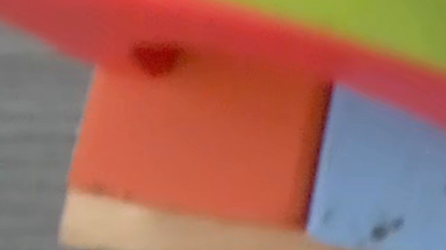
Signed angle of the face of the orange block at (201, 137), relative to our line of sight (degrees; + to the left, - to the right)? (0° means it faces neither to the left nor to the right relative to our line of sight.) 30
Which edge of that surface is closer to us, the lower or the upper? lower
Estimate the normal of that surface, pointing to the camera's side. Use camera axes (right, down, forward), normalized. (-0.47, -0.18, -0.86)
